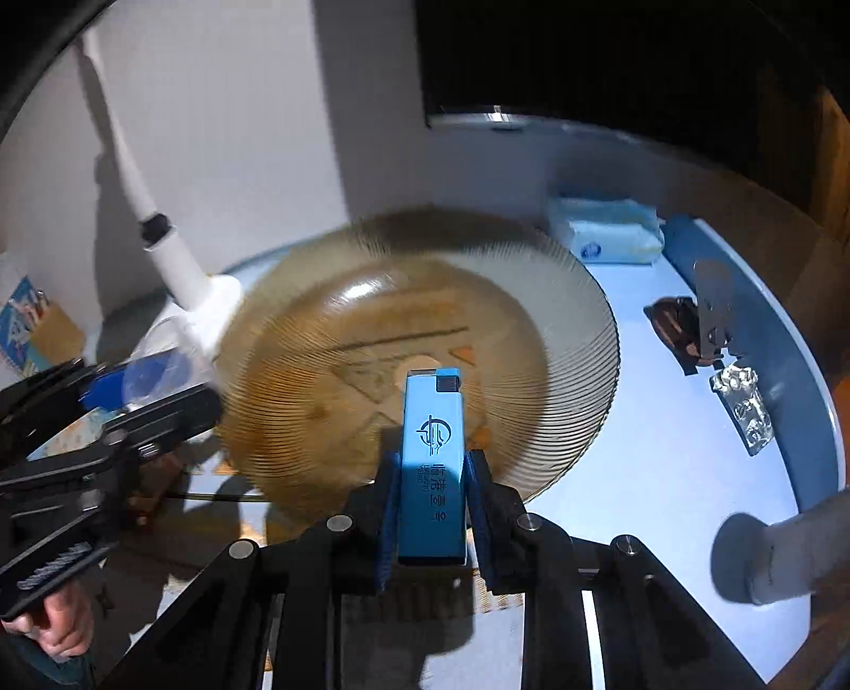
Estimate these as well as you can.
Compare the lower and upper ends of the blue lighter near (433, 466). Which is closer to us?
lower
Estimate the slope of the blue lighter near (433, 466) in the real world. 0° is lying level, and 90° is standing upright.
2°
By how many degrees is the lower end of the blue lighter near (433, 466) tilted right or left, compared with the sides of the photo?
1° right
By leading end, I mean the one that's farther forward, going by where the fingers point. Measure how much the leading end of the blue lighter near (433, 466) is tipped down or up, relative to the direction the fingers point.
39° up
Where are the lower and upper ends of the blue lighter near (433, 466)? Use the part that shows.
(433, 565) and (432, 367)
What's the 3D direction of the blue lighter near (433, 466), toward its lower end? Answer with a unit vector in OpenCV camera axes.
[0.00, 0.75, -0.67]
